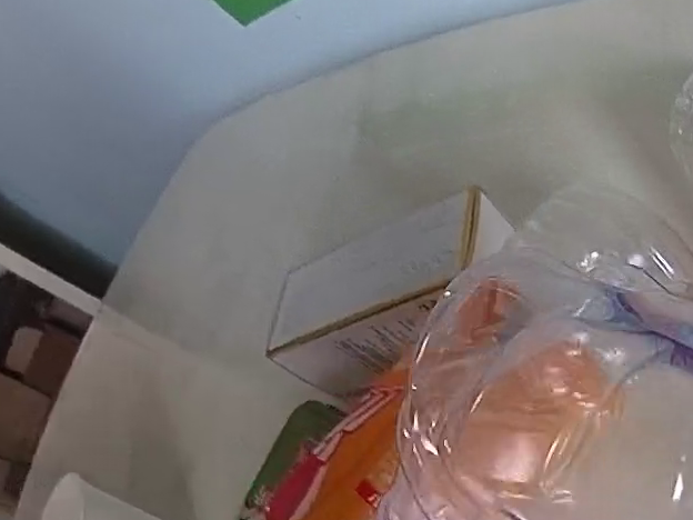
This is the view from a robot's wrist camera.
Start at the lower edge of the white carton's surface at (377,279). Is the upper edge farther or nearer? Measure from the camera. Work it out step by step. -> Normal (right, down, forward): [-0.69, -0.52, -0.50]
Result: farther
